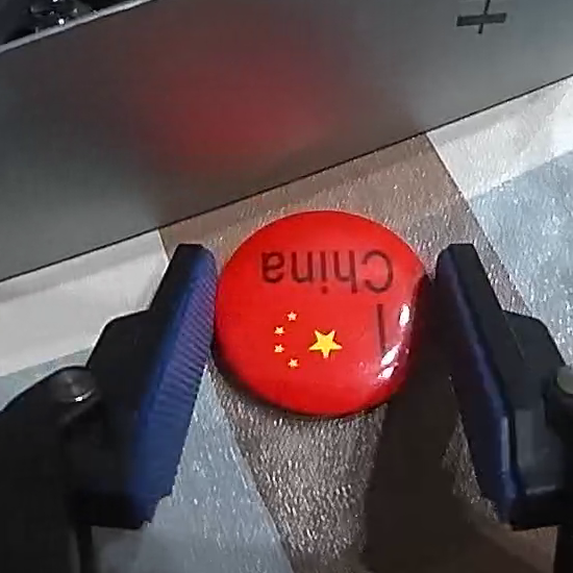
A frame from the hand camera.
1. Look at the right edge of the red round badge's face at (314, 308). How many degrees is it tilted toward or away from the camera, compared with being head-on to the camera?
4° toward the camera.
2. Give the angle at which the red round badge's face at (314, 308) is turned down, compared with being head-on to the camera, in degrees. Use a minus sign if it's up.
-20
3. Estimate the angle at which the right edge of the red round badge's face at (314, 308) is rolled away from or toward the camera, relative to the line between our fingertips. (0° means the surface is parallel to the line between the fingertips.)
3° toward the camera.
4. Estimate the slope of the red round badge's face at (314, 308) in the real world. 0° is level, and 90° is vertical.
5°.
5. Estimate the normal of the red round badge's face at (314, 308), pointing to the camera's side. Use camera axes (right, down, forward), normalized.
[-0.10, -0.38, -0.92]
